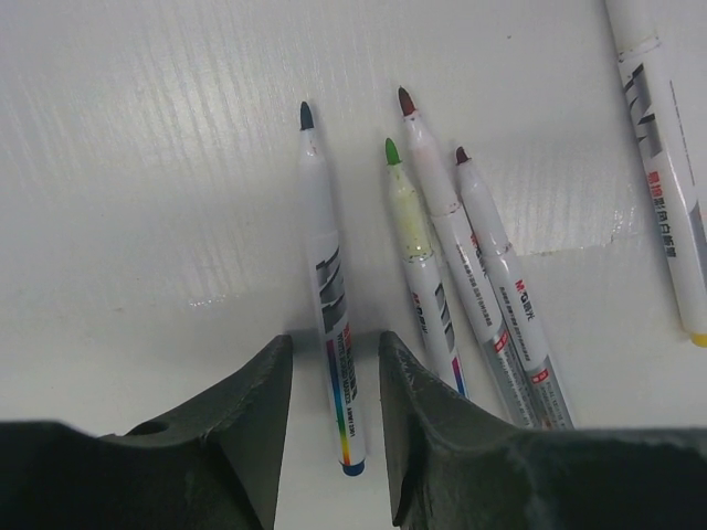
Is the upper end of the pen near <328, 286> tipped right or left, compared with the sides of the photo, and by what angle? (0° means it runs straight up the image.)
8° left

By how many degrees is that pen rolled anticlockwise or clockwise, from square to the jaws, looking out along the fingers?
7° anticlockwise

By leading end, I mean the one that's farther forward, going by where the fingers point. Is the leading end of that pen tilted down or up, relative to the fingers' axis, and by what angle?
61° up

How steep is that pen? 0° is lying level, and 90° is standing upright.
6°

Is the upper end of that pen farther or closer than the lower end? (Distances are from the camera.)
closer

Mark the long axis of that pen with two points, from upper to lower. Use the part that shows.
<304, 102> and <353, 475>

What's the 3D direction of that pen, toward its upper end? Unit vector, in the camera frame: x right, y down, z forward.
x=-0.10, y=-0.94, z=-0.31

